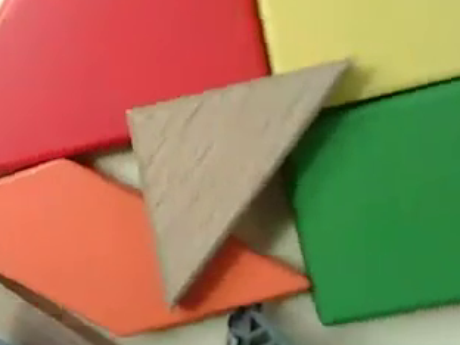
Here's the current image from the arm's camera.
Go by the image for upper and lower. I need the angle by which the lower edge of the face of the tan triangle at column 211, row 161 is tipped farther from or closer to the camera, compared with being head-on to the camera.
3 deg farther.
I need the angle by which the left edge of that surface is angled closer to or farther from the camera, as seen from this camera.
0 deg.
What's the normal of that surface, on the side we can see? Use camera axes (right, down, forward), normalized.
x=0.02, y=0.07, z=-1.00
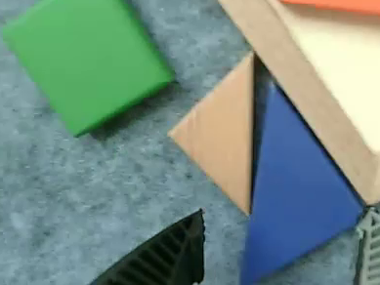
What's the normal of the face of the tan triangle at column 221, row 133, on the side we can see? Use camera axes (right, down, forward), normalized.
x=-0.15, y=0.26, z=-0.95
